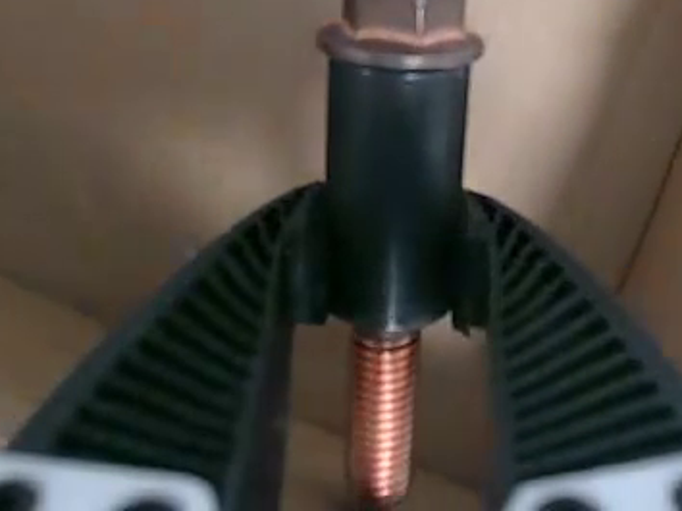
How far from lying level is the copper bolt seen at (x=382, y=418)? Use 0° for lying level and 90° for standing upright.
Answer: 25°
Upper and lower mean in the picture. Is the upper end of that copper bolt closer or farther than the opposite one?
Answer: closer
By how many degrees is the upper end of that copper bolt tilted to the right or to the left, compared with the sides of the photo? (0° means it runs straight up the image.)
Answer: to the right by 3°
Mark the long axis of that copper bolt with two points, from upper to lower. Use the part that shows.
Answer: (x=386, y=334) and (x=377, y=508)
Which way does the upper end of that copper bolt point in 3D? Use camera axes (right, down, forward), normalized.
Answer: [0.02, -0.88, -0.47]
